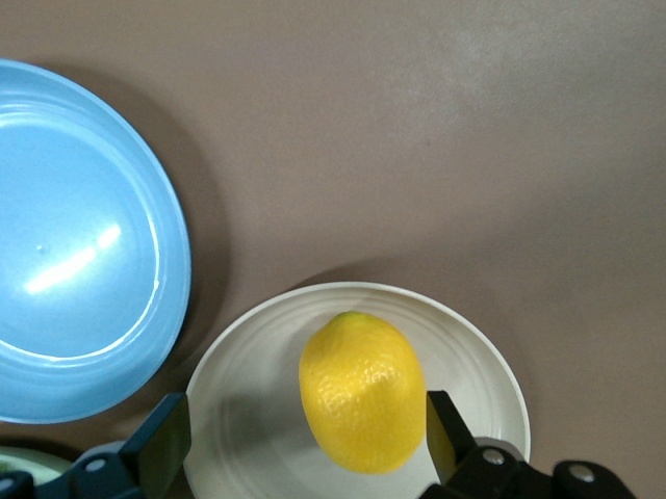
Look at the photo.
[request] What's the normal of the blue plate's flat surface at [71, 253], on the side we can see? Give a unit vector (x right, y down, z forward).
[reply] [-0.07, 0.18, -0.98]
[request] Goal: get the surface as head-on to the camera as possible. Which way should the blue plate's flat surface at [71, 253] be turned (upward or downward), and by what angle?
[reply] Turn it 14° up
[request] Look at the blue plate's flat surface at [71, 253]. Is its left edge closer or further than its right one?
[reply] Further
